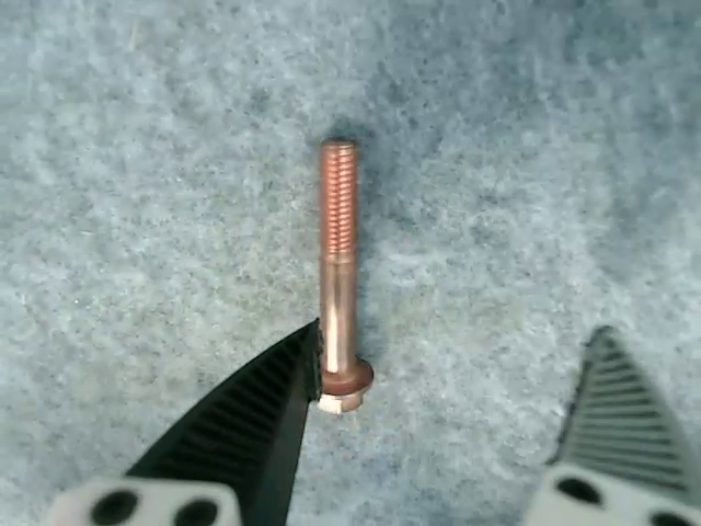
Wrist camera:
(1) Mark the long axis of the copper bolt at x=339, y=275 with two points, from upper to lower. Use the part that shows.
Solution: x=336, y=140 and x=341, y=412
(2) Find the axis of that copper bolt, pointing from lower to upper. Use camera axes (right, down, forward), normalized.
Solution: x=-0.01, y=-0.91, z=-0.41
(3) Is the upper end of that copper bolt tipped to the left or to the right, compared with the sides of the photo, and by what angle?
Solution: 1 degree left
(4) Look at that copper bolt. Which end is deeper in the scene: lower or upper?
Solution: lower
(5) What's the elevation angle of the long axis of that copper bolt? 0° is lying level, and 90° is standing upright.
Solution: 1 degree
